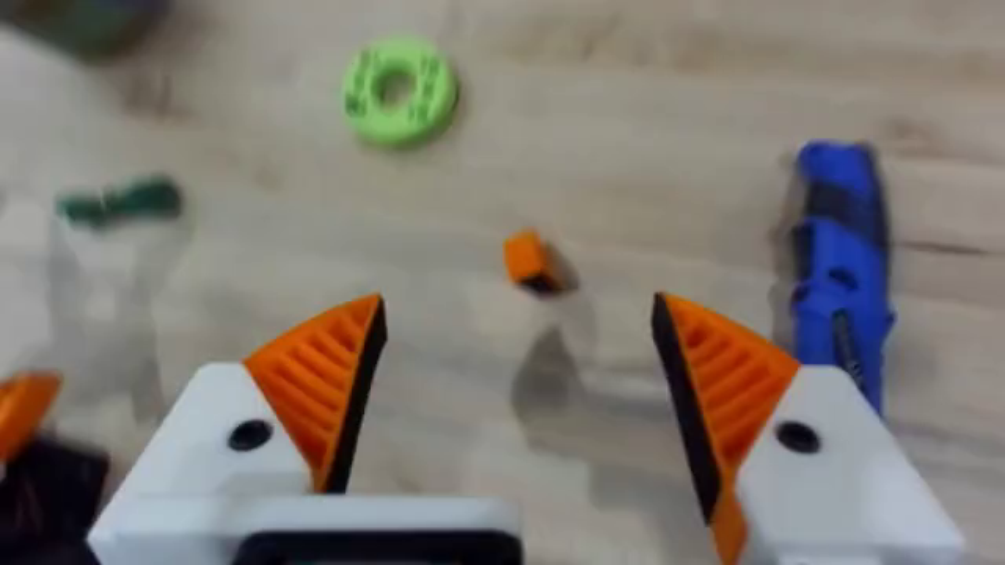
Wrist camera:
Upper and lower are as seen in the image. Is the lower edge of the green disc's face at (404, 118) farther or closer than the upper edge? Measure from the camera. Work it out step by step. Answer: Normal (right, down, forward): [-0.21, -0.17, -0.96]
Result: Closer.
